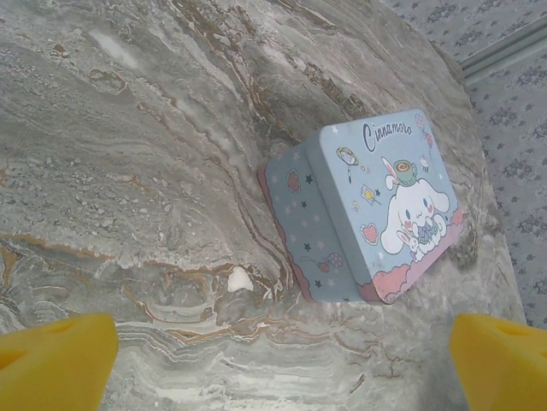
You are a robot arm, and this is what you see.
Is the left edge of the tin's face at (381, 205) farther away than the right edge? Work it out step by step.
Normal (right, down, forward): (0.61, -0.24, -0.76)
Result: No
